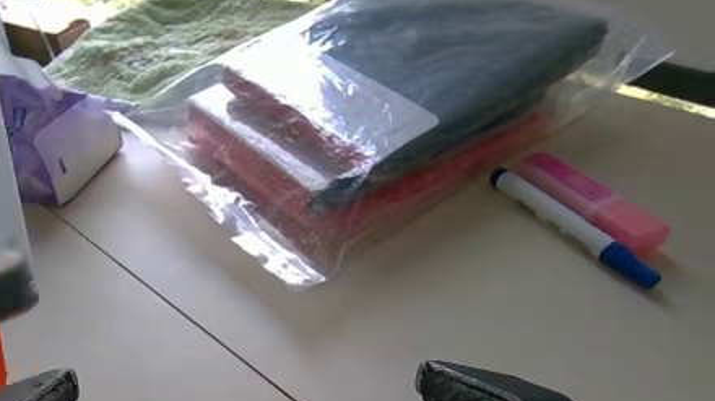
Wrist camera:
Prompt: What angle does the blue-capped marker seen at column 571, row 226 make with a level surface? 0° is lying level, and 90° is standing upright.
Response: 1°

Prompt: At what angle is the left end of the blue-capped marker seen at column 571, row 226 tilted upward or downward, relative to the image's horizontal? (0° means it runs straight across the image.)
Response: 35° up

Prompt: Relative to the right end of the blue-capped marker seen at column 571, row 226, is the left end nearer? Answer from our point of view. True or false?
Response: false

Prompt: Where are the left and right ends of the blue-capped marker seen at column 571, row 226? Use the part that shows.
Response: column 493, row 172 and column 655, row 284

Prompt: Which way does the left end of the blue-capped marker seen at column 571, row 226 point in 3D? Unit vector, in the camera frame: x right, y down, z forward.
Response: x=-0.53, y=-0.50, z=0.69

